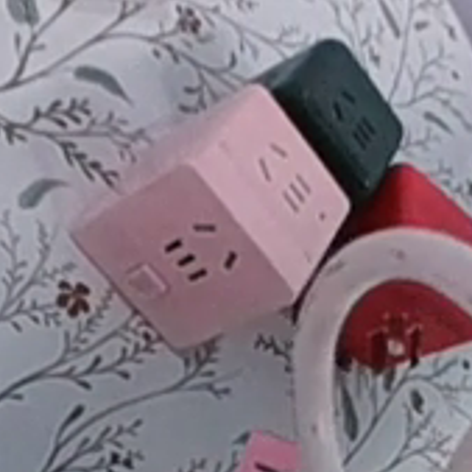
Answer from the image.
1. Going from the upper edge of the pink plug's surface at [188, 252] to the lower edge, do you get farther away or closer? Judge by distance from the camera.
Farther away.
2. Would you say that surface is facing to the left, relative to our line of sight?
Yes.
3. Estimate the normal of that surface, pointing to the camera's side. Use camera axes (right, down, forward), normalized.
x=-0.36, y=0.53, z=-0.77
